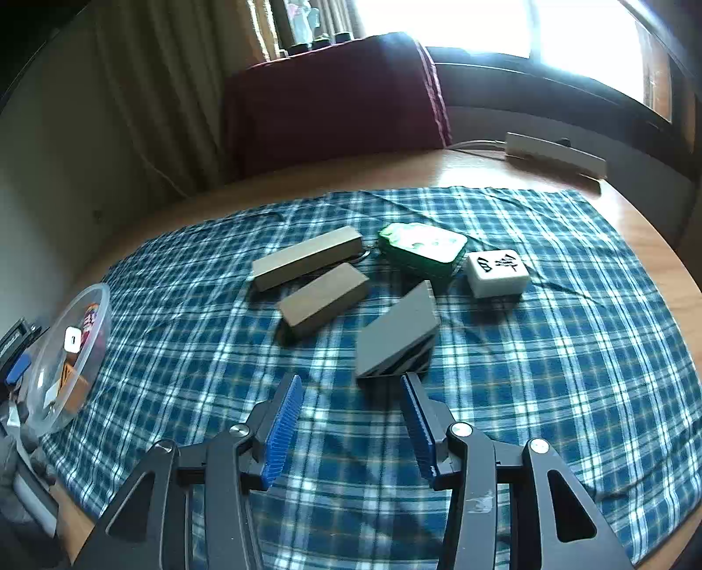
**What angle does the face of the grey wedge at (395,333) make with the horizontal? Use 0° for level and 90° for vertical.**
41 deg

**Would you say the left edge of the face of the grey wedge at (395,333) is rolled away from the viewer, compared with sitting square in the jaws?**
yes

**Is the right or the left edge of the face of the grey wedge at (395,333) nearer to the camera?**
the right edge

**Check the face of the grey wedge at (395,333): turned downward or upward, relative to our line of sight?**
upward

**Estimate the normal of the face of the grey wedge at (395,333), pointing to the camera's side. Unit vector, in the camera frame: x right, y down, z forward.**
(-0.78, -0.46, -0.43)

